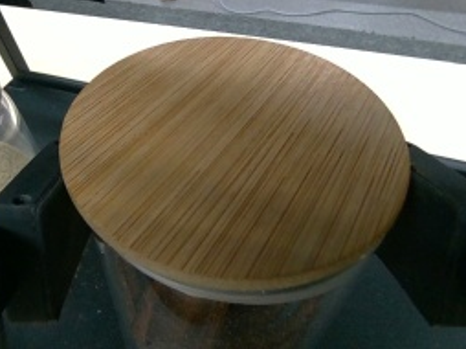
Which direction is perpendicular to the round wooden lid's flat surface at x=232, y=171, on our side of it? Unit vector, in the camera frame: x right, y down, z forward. [0.08, -0.60, -0.80]
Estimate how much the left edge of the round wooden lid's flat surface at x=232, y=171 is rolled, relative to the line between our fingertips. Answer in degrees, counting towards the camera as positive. 0
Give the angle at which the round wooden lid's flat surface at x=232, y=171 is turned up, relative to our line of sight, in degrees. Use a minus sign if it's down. 37
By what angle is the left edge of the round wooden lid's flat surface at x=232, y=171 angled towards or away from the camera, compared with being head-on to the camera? Towards by 6°.
